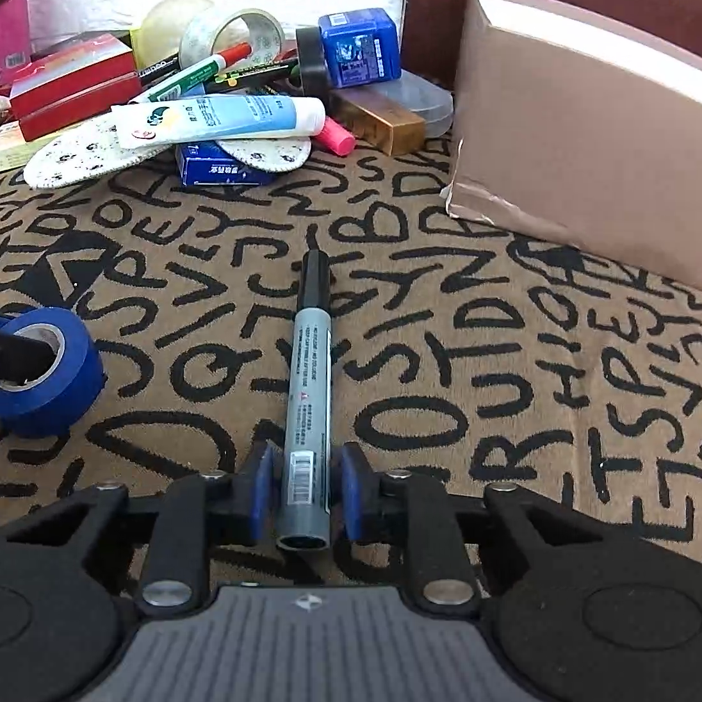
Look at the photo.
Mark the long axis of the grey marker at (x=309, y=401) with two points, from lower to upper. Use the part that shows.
(x=304, y=552) and (x=314, y=250)
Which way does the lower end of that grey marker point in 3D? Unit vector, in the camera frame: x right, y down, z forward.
x=0.04, y=0.68, z=-0.73
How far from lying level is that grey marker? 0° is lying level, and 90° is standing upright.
7°
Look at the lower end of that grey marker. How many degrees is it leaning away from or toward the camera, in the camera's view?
46° toward
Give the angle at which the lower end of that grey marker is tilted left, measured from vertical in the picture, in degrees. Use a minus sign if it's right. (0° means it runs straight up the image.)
2
